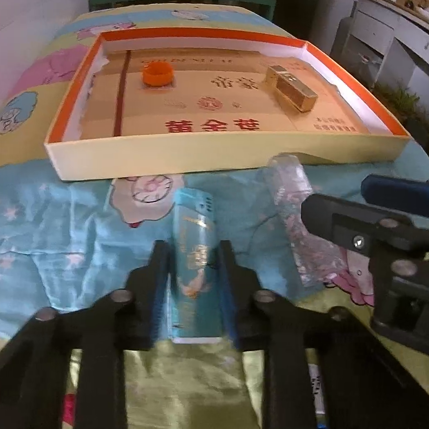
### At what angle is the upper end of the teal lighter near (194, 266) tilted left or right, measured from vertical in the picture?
Left by 1°.

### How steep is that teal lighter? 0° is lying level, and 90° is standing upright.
6°.

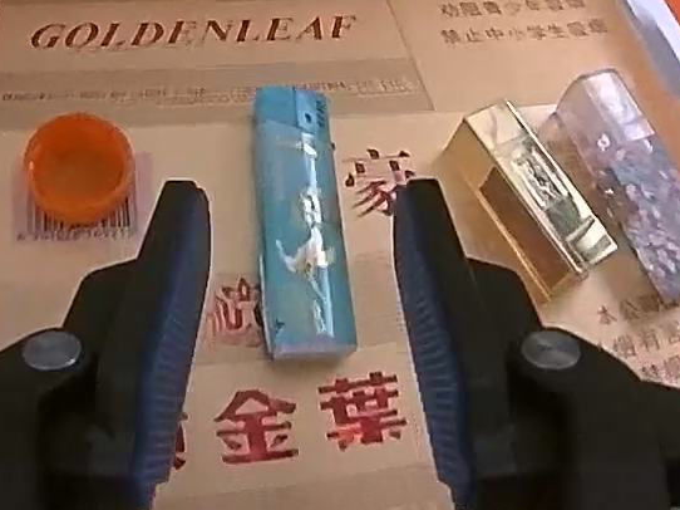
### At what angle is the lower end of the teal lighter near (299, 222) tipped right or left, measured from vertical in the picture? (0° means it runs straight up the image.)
Right by 5°.

